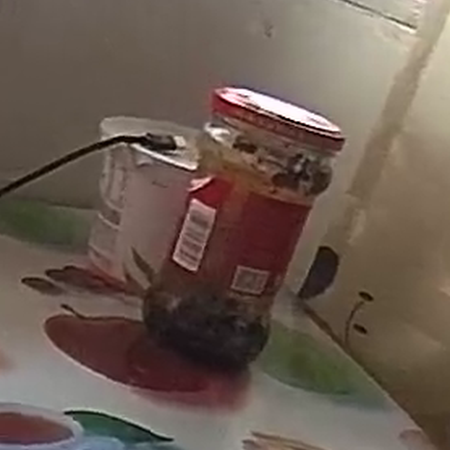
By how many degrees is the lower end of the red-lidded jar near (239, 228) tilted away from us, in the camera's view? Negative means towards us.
14
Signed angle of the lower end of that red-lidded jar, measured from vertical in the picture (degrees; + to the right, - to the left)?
-21
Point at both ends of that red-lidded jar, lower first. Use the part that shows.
(190, 357) and (288, 101)
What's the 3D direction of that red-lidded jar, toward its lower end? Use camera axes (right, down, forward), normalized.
x=-0.34, y=0.91, z=0.24
